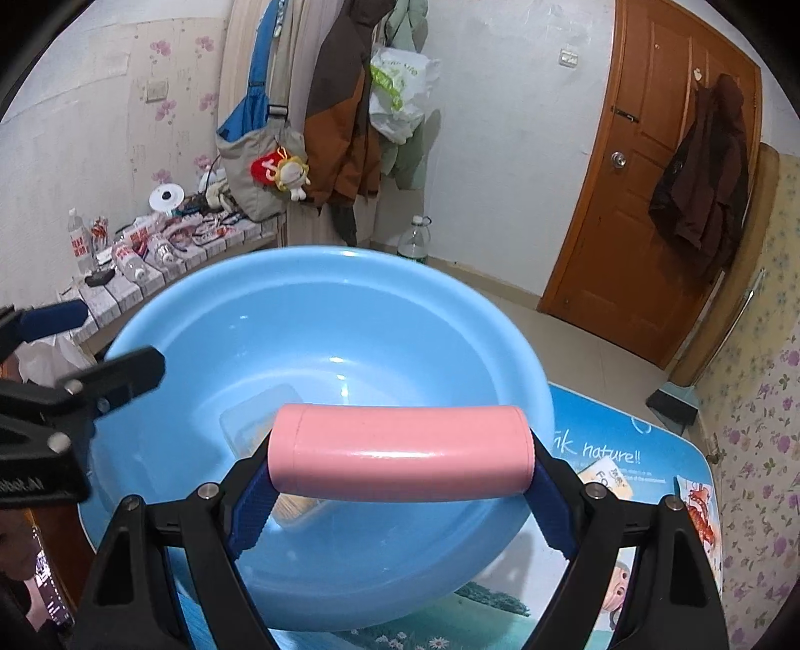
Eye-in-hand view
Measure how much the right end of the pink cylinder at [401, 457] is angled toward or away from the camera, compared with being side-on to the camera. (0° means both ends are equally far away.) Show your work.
Ends: right [533, 449]; left [268, 450]
Axis, left to right (right, down, forward): (1.00, 0.01, 0.03)
Result: Away by 2 deg
